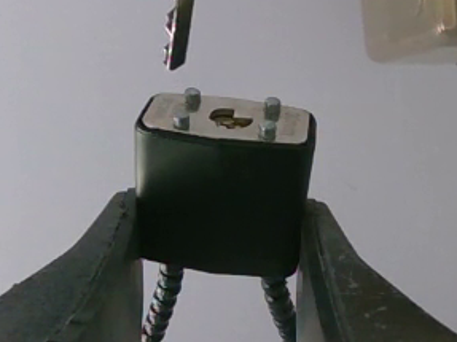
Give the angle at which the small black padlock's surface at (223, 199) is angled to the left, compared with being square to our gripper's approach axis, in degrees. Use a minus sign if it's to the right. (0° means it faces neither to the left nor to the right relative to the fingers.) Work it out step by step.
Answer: Normal (right, down, forward): [-0.14, 0.42, -0.90]
Fingers: [0.04, -0.81, 0.59]
Result: 6
